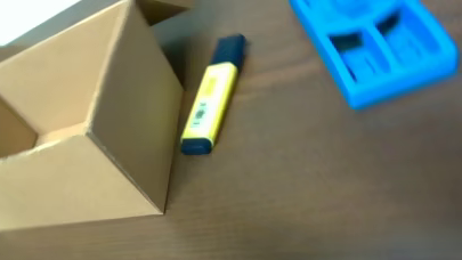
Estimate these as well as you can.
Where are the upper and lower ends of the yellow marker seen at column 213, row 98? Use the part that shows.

column 236, row 33 and column 192, row 156

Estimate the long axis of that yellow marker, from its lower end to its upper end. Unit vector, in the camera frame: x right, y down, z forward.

x=0.23, y=-0.78, z=0.58

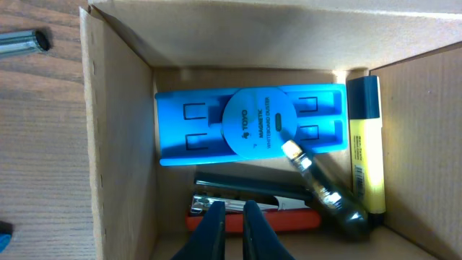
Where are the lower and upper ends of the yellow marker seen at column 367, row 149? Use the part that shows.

column 372, row 225 and column 362, row 77

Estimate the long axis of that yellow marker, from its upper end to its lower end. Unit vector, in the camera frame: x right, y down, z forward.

x=0.10, y=0.99, z=0.04

